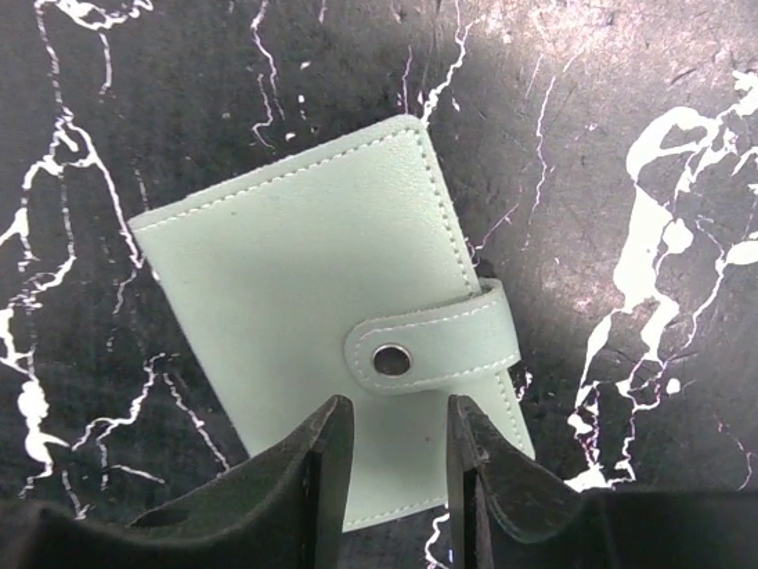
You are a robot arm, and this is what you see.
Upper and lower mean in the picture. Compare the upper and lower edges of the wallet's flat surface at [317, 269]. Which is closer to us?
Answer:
Upper
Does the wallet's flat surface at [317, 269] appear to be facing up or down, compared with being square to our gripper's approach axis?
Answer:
Up
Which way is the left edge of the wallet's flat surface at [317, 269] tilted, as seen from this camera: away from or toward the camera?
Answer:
Away
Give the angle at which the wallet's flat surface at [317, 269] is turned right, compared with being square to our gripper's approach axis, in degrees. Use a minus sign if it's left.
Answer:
-6
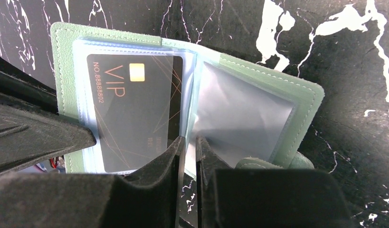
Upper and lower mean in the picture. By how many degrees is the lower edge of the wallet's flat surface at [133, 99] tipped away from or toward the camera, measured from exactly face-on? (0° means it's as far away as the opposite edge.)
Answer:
21° away
